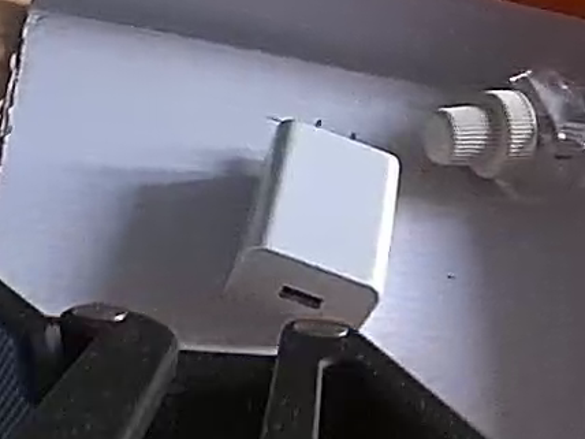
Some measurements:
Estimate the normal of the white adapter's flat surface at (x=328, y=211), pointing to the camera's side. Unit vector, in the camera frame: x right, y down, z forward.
x=0.35, y=-0.60, z=-0.73
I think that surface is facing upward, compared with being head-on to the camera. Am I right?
yep
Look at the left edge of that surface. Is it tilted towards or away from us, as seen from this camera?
towards
